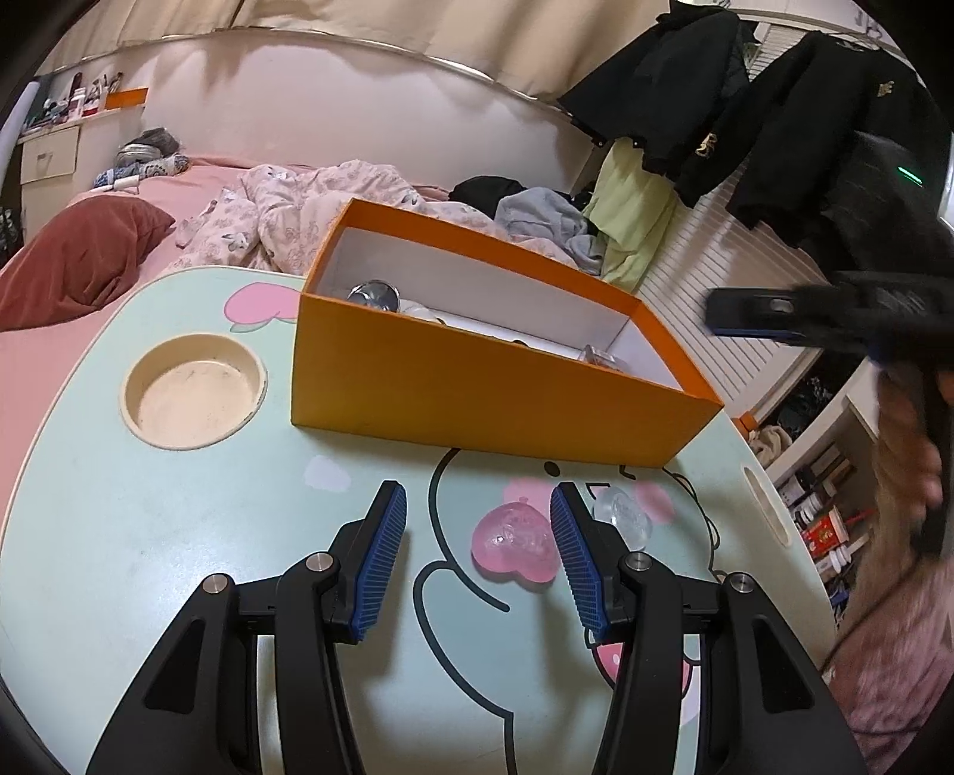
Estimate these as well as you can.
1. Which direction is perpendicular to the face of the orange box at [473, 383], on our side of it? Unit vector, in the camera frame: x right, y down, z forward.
[0.14, 0.69, -0.71]
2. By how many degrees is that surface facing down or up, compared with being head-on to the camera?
down by 43°
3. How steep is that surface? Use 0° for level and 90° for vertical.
88°
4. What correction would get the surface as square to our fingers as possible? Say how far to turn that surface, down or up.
turn it up by 30°
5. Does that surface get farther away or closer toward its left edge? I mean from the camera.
closer
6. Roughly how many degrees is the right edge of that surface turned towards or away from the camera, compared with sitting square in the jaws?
away by 8°
